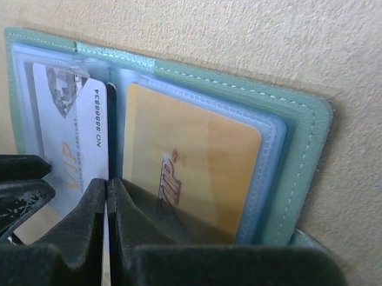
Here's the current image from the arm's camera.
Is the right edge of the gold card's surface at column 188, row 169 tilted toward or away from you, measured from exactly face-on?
toward
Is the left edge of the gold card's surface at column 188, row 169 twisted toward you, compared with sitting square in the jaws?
no
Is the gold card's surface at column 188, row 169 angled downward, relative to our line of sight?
yes
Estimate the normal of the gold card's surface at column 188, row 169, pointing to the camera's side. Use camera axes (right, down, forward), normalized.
(-0.55, 0.30, -0.78)
